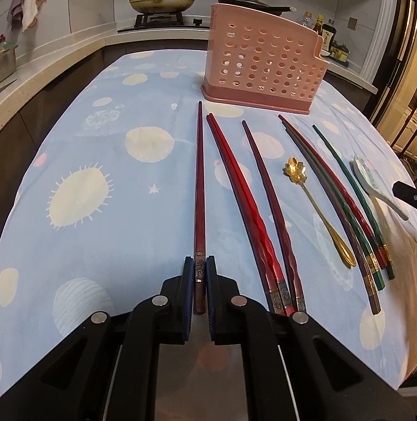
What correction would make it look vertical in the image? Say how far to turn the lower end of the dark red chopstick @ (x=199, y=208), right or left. 0°
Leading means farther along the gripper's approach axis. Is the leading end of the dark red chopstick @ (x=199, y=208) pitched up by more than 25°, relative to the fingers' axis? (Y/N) Y
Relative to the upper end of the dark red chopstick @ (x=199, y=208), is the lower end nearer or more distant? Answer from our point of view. nearer
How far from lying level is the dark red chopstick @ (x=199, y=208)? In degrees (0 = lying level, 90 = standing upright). 0°
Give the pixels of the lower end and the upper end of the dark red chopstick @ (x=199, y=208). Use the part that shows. (x=199, y=315) and (x=199, y=101)
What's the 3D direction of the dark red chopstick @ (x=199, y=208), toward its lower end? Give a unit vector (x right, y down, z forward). x=0.02, y=0.85, z=-0.53
